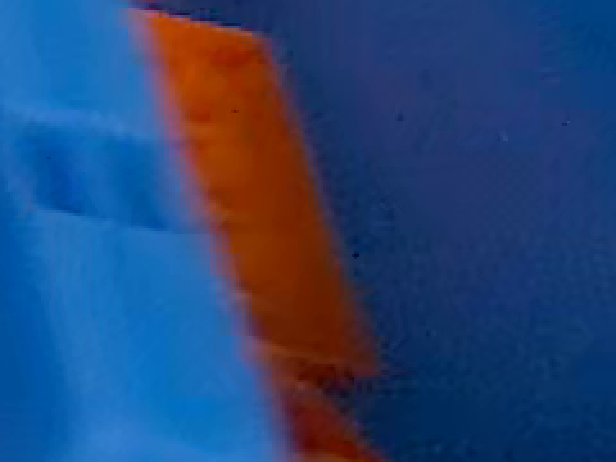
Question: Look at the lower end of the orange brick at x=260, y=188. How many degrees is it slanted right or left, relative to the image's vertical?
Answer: 20 deg right

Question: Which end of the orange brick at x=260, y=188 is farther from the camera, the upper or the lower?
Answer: upper

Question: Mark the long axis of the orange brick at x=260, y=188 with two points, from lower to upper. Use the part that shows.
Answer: x=333, y=385 and x=192, y=4

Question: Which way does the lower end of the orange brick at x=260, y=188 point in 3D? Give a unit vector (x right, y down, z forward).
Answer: x=0.24, y=0.94, z=-0.23

